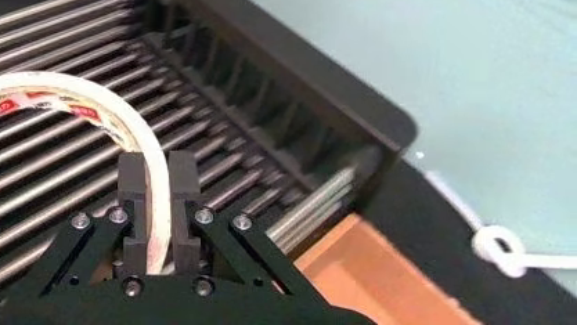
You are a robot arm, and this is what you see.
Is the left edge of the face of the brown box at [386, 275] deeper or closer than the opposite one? deeper
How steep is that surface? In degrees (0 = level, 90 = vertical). 88°
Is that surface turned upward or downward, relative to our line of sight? down
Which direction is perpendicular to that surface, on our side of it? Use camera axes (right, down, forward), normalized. x=-0.62, y=0.42, z=-0.66
